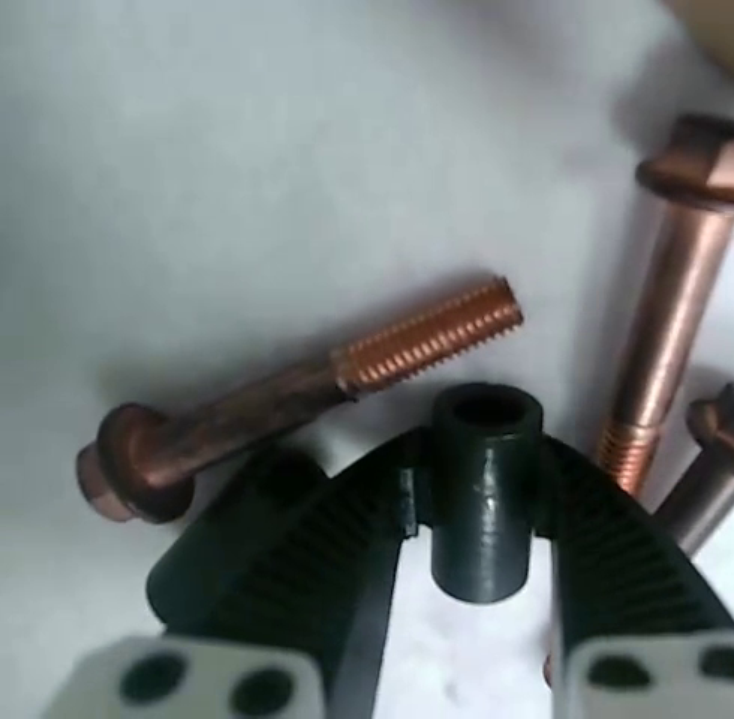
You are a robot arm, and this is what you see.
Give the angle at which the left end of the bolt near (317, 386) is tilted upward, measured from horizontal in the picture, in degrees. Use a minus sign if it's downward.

-25

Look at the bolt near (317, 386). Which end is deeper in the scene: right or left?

Left

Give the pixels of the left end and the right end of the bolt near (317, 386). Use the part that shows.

(83, 494) and (513, 294)

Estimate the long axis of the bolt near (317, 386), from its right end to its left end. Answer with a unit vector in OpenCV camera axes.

(-0.87, 0.41, 0.26)

